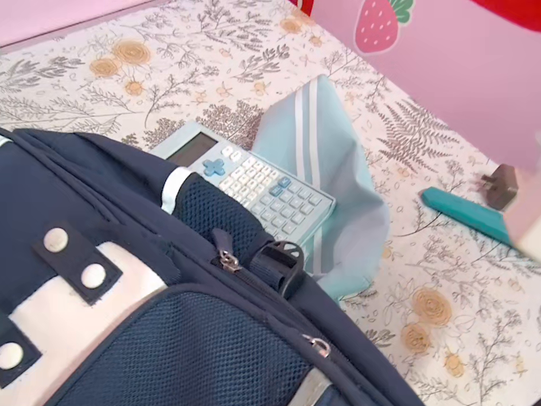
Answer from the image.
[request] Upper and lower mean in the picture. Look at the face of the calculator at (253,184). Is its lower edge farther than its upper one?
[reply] No
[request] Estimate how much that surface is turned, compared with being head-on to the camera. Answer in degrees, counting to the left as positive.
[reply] -3
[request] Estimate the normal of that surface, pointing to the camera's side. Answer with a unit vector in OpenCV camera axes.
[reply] [0.07, -0.73, -0.68]
